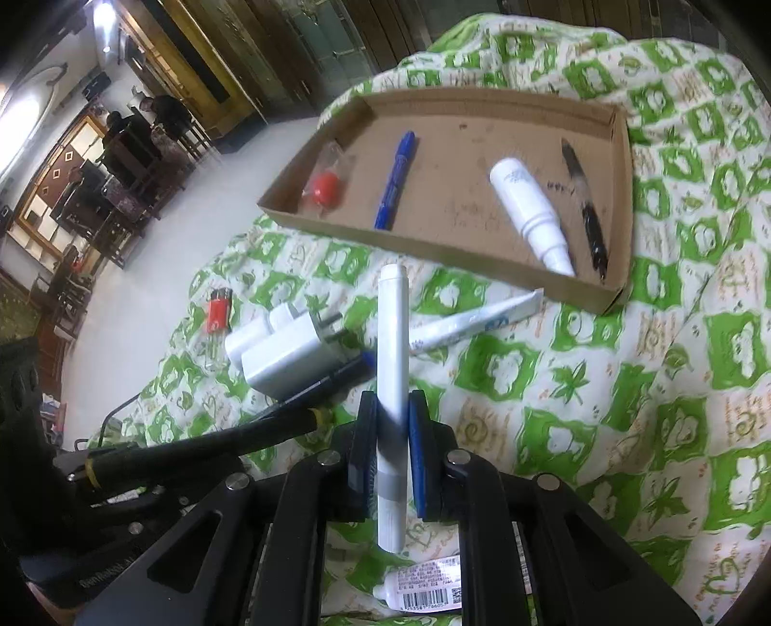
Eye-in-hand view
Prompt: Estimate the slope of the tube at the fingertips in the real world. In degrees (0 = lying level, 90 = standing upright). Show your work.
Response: Ends: upper x=393, y=264; lower x=391, y=553
Axis, lower to upper (right, down, forward): [0.01, -0.98, 0.21]
Up: [-0.35, -0.41, -0.84]
Result: 13°

